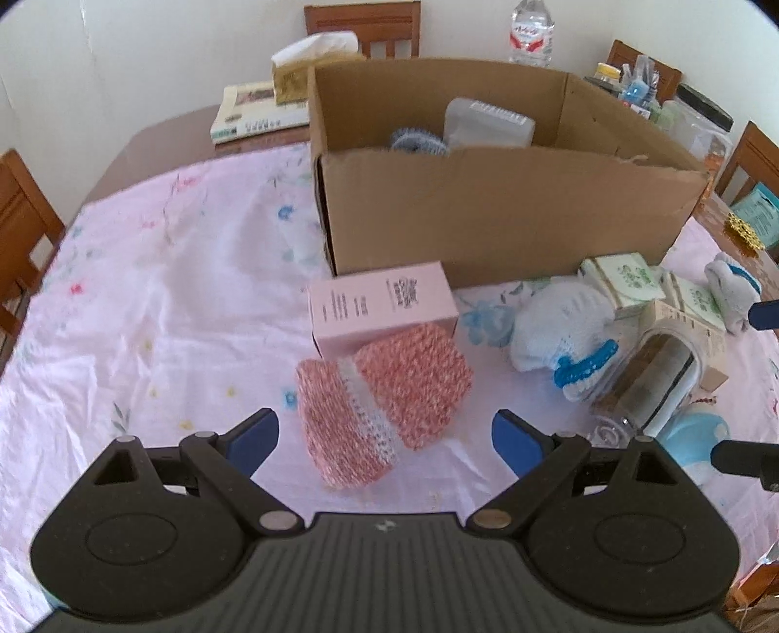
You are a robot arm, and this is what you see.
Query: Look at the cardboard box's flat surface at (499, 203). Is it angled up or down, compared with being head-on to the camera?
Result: Down.
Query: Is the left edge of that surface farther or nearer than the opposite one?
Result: Nearer.
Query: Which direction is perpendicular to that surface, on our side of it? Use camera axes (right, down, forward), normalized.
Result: x=0.17, y=0.81, z=-0.56
